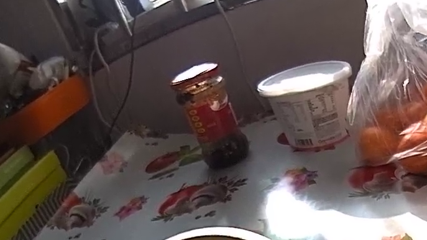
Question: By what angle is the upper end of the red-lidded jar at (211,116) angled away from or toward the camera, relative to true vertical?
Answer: Toward the camera by 1 degree

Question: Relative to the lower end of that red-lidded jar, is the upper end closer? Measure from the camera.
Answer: Yes

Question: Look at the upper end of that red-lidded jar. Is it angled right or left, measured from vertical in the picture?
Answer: Left

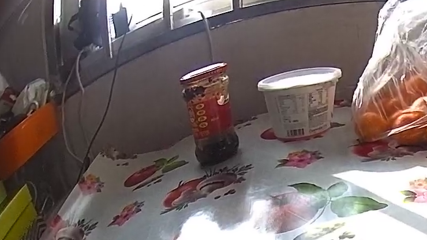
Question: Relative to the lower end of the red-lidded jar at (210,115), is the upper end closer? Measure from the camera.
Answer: Yes

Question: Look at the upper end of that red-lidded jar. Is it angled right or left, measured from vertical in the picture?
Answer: Left

